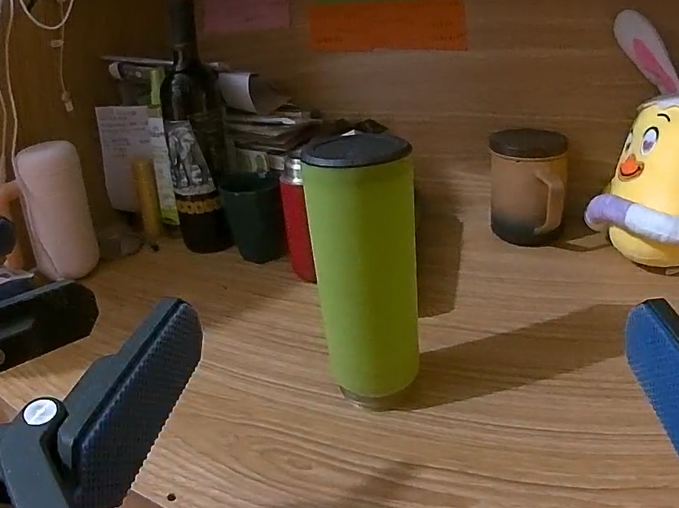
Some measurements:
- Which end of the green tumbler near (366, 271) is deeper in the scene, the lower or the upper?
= Lower
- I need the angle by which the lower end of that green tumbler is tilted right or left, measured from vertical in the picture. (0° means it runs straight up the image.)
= Right by 4 deg
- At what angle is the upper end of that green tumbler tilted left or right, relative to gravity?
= Right by 1 deg
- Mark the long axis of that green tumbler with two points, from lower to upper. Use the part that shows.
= (376, 408) and (358, 133)
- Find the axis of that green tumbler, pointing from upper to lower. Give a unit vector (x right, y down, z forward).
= x=0.07, y=0.89, z=0.45
